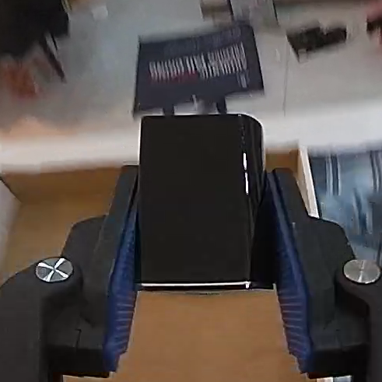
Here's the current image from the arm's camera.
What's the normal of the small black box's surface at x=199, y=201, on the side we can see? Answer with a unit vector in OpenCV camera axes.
(-0.03, -0.24, -0.97)
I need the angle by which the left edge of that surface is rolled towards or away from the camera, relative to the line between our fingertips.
1 deg away
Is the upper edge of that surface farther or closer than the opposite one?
farther
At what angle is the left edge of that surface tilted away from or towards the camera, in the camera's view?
1 deg away
